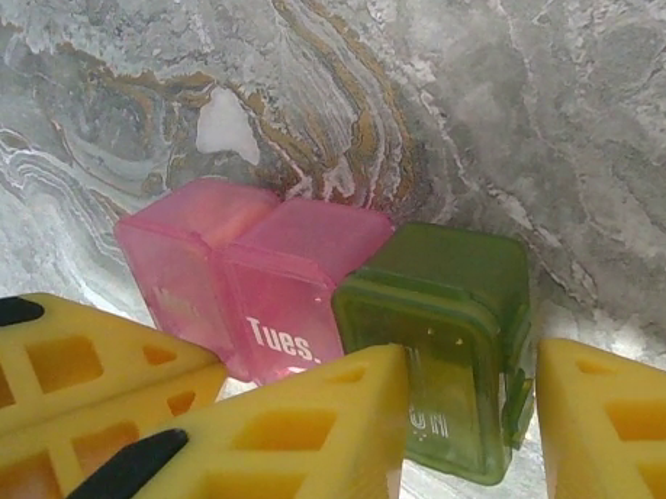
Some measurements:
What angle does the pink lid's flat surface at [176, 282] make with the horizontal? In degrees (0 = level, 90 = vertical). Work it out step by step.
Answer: Normal (right, down, forward): [-0.58, 0.43, -0.69]
Up: [-0.61, 0.27, -0.75]
Result: 10°
